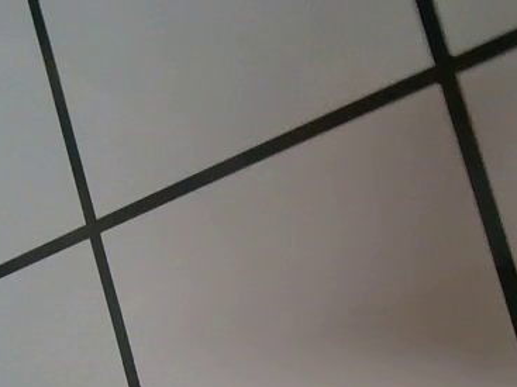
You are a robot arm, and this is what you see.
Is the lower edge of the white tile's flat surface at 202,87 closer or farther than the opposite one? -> Closer.
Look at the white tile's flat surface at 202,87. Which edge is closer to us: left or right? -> Right.
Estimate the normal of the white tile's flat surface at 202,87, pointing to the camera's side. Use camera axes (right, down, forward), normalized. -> [-0.43, -0.18, -0.88]
